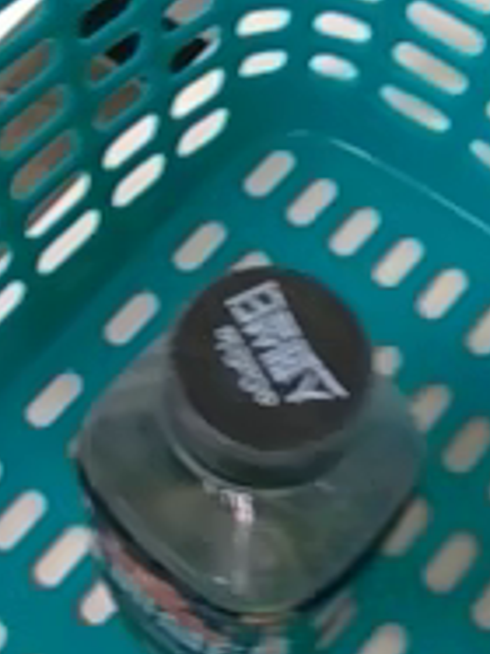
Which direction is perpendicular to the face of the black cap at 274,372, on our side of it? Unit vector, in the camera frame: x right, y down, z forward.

x=0.09, y=-0.45, z=-0.89

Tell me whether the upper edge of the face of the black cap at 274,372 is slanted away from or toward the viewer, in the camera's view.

Away from the viewer

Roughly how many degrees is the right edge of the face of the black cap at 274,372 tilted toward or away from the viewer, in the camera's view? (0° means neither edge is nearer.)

Away from the viewer by 7°

